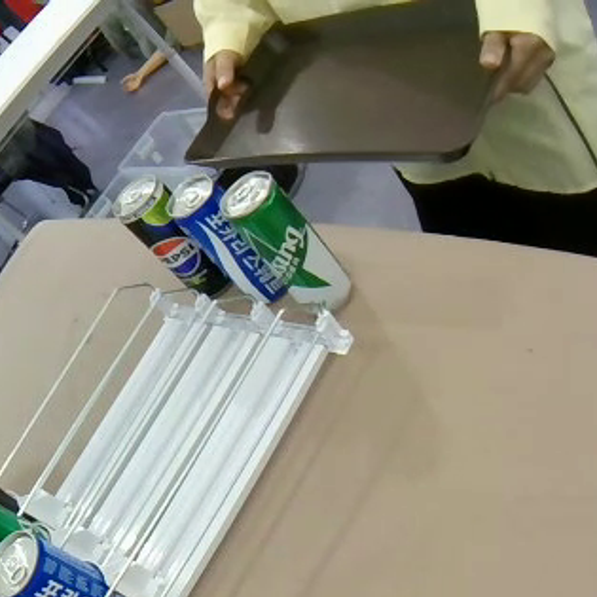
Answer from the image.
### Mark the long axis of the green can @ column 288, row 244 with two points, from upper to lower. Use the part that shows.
column 235, row 183 and column 338, row 307

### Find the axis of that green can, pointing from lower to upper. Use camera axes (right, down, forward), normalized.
x=-0.56, y=-0.67, z=-0.49

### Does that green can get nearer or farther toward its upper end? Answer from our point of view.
Nearer

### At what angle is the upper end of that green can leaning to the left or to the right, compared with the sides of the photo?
To the left by 40°

